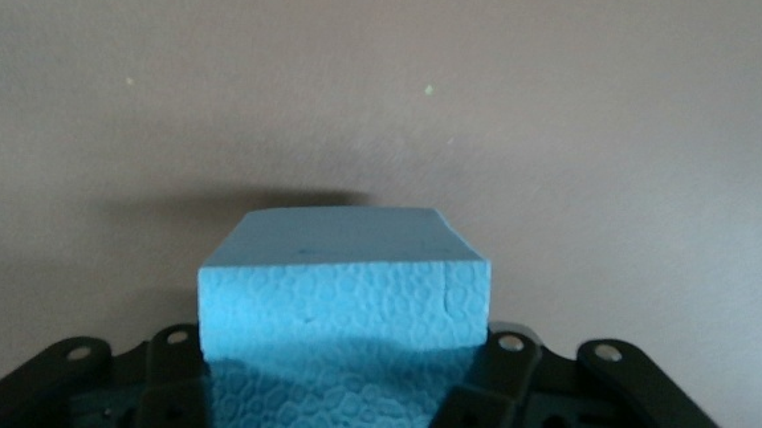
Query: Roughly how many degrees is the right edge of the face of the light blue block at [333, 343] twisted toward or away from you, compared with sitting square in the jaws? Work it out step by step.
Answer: Normal (right, down, forward): [0.13, 0.23, -0.96]
Line between the fingertips: [1.00, -0.02, 0.00]
Result: 7 degrees away
